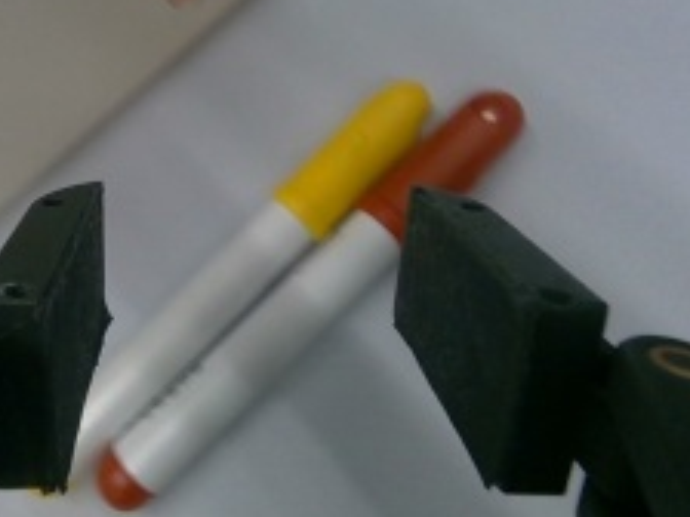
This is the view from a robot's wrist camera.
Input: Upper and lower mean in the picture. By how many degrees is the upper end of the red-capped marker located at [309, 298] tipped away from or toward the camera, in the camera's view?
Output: Away from the camera by 7°
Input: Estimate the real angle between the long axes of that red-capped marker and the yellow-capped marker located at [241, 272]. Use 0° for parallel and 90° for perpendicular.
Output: 1°
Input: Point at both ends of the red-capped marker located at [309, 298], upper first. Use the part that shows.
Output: [507, 92] and [110, 504]
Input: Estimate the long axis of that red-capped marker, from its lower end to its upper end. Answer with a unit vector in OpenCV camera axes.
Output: (0.67, -0.71, 0.19)
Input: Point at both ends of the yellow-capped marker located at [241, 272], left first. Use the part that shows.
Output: [52, 459] and [424, 88]
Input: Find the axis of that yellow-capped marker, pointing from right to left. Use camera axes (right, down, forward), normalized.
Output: (-0.68, 0.71, -0.17)
